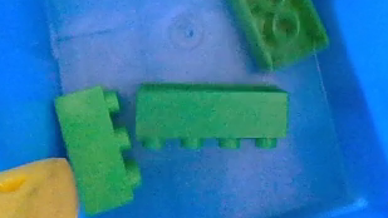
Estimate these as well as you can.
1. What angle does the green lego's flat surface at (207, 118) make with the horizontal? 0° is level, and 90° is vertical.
14 degrees
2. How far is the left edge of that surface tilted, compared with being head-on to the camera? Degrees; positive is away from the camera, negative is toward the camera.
0
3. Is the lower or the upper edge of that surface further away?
lower
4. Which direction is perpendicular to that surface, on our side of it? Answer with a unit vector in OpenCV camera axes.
(-0.03, 0.20, -0.98)
